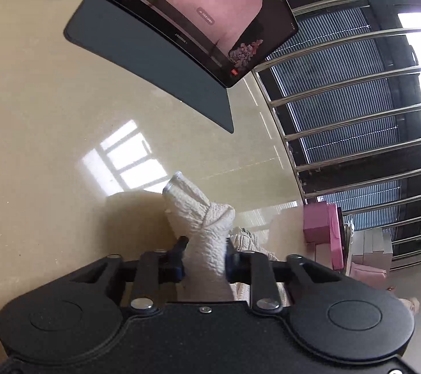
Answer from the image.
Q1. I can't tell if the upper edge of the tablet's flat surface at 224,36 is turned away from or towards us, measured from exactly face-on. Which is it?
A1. towards

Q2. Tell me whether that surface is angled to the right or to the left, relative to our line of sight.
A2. right

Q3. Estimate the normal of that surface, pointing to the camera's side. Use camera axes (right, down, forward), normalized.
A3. x=0.42, y=0.83, z=-0.37

